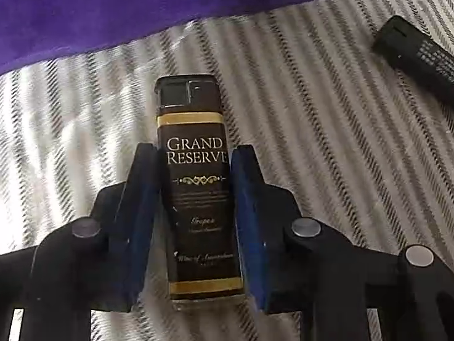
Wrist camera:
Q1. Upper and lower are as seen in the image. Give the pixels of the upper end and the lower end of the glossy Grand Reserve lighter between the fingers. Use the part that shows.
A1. <188, 75> and <203, 306>

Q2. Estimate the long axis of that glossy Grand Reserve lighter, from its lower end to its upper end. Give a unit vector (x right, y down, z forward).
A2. [-0.09, -0.97, 0.21]

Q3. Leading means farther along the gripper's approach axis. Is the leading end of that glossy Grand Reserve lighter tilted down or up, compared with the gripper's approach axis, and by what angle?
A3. 45 deg up.

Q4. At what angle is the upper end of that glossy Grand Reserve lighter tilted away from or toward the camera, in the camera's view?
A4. 10 deg away.

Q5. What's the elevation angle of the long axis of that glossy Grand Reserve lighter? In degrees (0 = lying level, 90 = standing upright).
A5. 1 deg.

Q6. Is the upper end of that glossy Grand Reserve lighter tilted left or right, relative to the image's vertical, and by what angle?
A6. 4 deg left.

